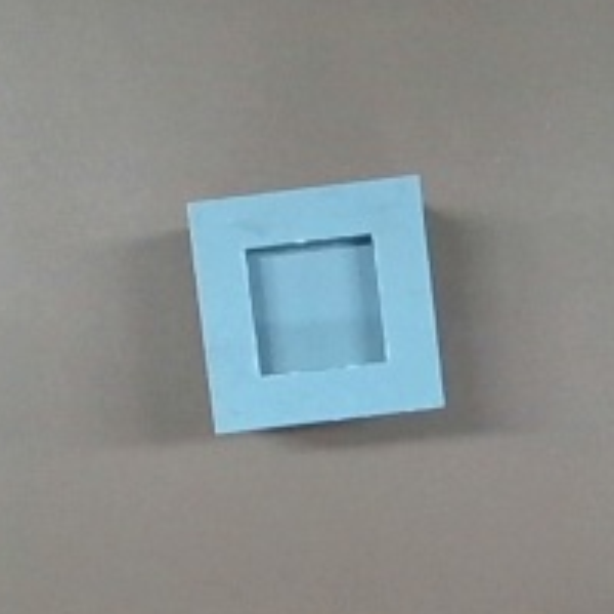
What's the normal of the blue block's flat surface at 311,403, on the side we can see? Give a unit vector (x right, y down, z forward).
[-0.02, -0.05, -1.00]
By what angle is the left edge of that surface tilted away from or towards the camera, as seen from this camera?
Away from the camera by 1°.
